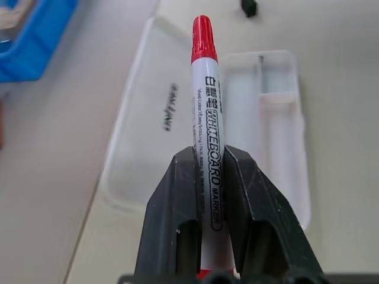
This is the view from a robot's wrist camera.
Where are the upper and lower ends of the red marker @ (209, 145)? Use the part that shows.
(201, 15) and (217, 276)
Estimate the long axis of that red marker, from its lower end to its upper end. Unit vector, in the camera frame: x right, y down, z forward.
[-0.02, -0.92, 0.39]
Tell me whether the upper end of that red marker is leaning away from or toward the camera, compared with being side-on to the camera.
away from the camera
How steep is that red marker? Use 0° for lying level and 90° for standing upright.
4°
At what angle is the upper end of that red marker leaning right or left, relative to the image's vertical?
4° left
